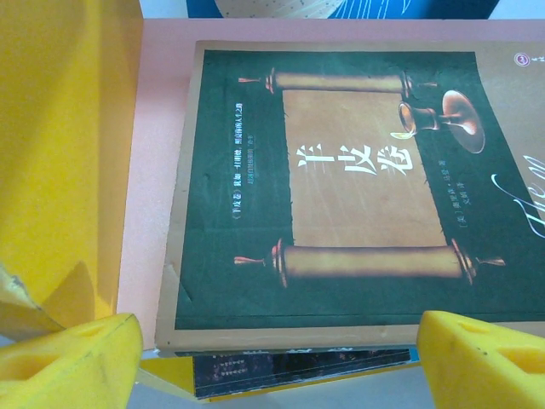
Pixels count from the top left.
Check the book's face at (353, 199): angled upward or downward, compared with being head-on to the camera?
Up
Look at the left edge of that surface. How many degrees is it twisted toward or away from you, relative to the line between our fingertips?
5 degrees toward
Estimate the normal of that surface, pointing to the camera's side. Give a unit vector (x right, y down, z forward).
[0.06, -0.48, -0.88]
